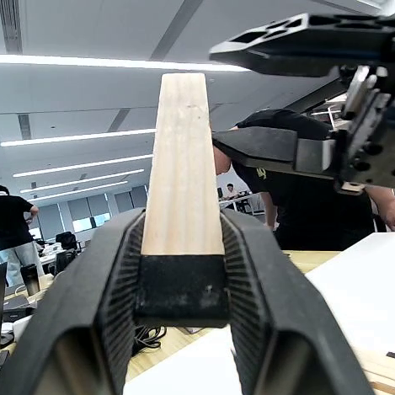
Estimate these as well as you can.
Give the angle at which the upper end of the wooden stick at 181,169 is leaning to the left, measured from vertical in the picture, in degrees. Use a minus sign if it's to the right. 0
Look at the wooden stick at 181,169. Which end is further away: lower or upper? upper
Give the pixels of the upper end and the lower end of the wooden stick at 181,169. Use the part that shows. 181,73 and 181,254
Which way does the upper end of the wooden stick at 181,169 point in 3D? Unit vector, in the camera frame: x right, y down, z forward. (-0.03, -0.80, 0.60)
